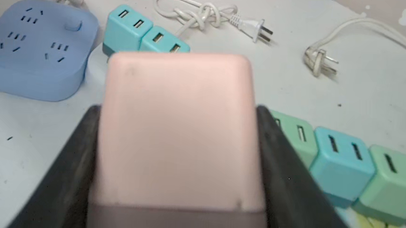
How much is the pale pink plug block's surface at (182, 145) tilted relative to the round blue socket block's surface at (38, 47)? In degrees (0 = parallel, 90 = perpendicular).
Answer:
38 deg
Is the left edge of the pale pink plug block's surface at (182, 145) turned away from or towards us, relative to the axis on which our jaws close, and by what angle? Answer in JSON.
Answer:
{"direction": "away", "degrees": 4}
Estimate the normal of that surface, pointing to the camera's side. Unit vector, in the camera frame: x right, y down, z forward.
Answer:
x=0.01, y=-0.08, z=-1.00
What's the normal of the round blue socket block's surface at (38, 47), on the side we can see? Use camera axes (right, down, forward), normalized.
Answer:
x=0.28, y=-0.60, z=-0.75
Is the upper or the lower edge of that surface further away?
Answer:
upper
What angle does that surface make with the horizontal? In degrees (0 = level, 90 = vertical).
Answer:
1 deg
